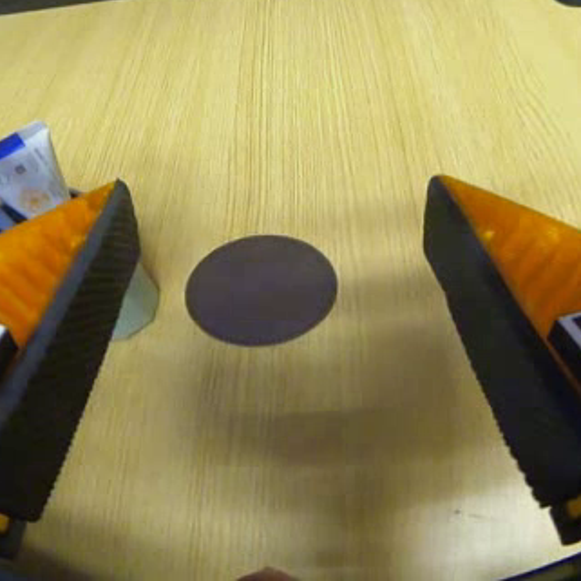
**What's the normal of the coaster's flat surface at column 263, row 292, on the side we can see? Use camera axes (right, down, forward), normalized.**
[-0.19, -0.42, -0.89]

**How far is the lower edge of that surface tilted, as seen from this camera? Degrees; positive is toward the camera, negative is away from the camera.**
25

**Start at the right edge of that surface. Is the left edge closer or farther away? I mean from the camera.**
Farther away.

